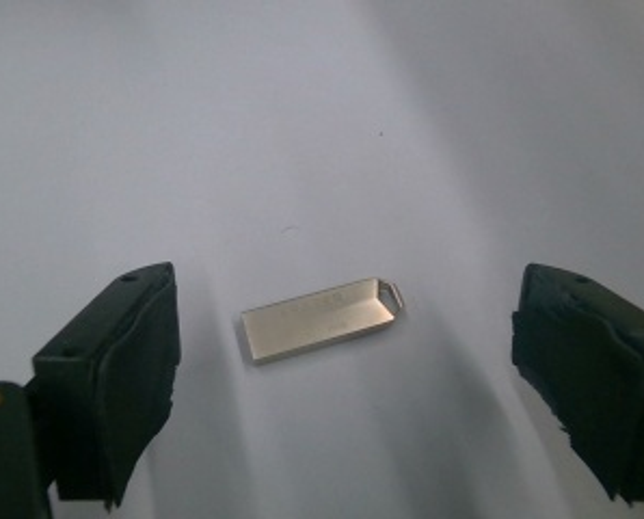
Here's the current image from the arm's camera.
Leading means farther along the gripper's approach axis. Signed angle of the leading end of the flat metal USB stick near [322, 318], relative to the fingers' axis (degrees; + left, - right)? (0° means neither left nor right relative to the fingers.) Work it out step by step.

Ends: right [401, 295]; left [243, 340]
Axis, left to right (right, down, forward): x=0.94, y=-0.25, z=0.22
Fingers: x=-0.04, y=-0.31, z=0.95
Result: -75

